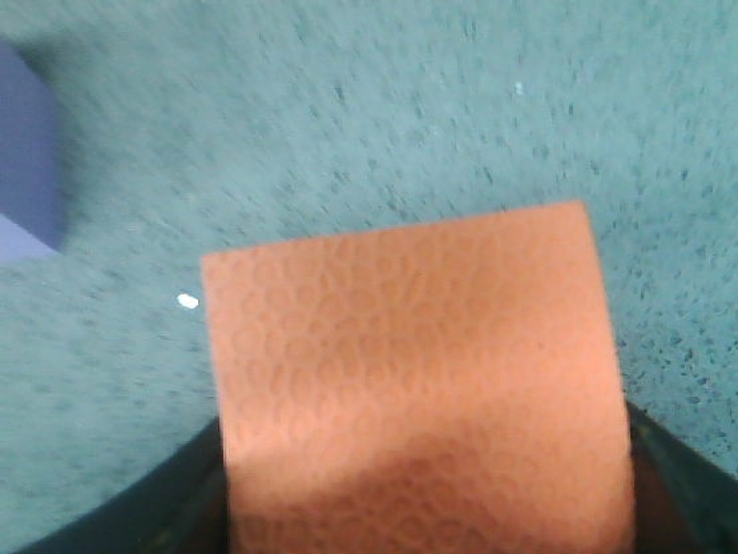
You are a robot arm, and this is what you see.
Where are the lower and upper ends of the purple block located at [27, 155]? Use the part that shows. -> [35, 261] and [20, 42]
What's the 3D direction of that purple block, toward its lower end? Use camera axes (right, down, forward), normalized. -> x=0.16, y=0.97, z=-0.21
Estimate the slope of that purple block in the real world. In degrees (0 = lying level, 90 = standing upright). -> 5 deg
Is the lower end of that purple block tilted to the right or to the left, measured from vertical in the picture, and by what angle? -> 4 deg right
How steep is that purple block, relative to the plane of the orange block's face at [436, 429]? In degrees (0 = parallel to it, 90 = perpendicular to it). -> 0 deg
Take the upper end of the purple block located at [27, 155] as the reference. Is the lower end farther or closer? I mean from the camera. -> closer
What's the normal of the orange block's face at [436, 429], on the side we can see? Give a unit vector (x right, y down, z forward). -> x=0.02, y=-0.20, z=-0.98
